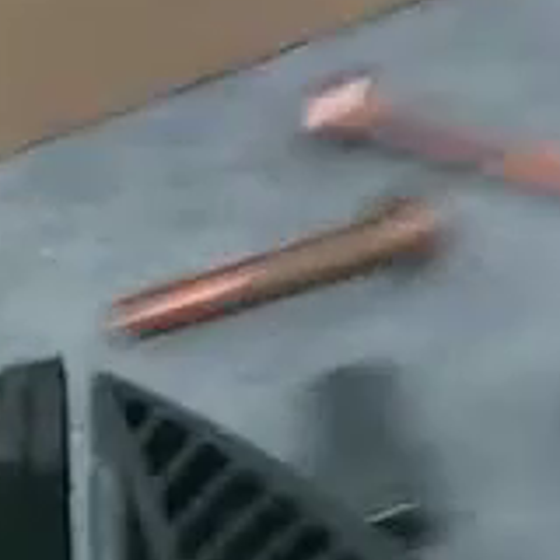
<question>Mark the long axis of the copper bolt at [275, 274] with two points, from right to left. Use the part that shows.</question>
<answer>[443, 220] and [110, 327]</answer>
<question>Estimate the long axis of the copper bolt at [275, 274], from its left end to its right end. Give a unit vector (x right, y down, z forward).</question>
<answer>[0.89, -0.29, 0.35]</answer>
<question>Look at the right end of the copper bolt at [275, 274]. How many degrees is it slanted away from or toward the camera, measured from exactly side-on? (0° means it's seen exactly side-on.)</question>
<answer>Away from the camera by 21°.</answer>
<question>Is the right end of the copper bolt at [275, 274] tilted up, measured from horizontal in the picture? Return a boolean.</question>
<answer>True</answer>
